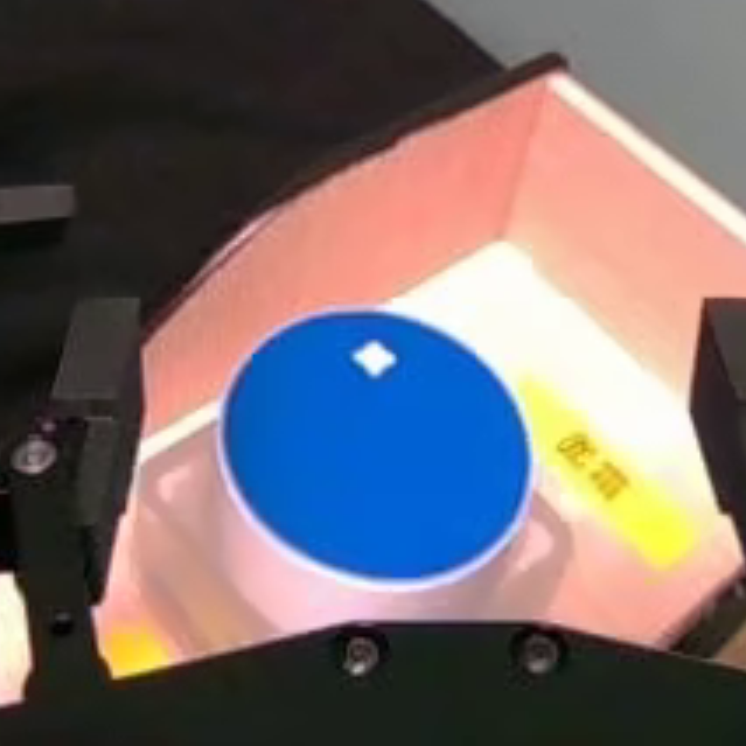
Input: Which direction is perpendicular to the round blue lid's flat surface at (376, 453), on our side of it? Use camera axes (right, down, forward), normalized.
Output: [0.12, -0.67, -0.73]
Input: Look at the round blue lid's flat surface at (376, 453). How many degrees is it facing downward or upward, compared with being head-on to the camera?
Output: 40 degrees up
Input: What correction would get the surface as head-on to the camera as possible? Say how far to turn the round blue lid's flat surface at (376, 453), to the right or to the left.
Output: turn it 9 degrees left
